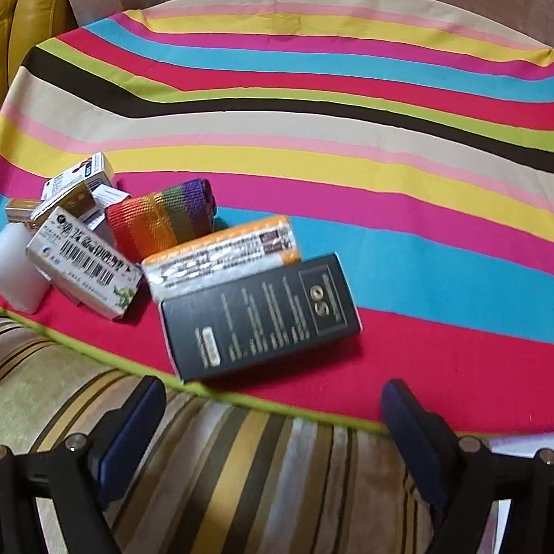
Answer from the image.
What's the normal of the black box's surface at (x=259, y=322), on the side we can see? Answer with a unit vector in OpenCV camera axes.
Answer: x=0.04, y=-0.24, z=-0.97
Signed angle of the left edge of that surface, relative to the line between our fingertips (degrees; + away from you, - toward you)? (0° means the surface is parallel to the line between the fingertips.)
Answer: -2
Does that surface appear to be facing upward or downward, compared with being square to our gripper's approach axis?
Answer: up
